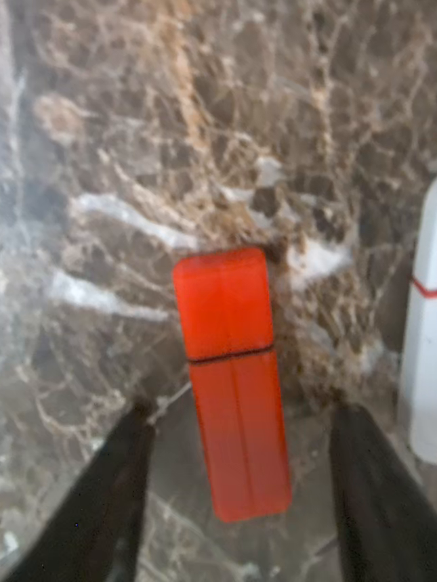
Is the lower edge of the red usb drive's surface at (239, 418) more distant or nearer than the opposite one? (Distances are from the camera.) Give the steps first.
Normal (right, down, forward): (0.01, 0.48, -0.88)
Result: more distant
